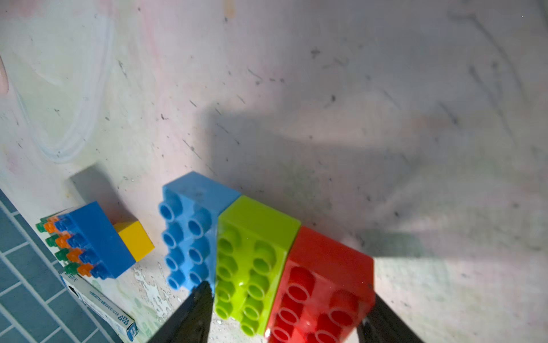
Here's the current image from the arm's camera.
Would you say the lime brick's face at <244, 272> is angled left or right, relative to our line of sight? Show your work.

Normal (right, down, forward): x=-0.38, y=0.29, z=-0.88
Result: left

